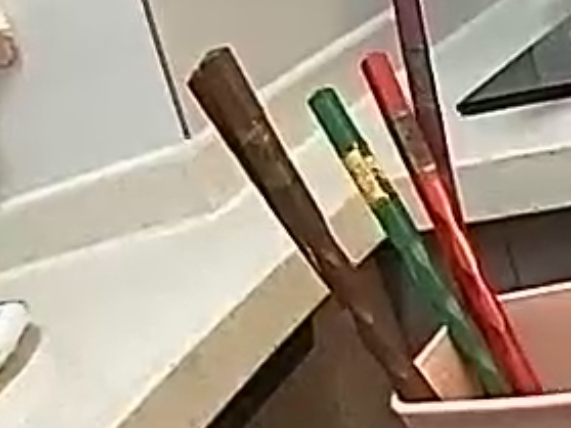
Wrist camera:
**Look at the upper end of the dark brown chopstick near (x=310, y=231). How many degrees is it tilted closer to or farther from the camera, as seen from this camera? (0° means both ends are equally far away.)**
closer by 13 deg

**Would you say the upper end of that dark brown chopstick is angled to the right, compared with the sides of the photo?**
no

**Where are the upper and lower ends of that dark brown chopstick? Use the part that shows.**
(x=199, y=58) and (x=428, y=401)

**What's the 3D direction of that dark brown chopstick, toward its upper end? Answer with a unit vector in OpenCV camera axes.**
x=-0.57, y=-0.80, z=-0.19

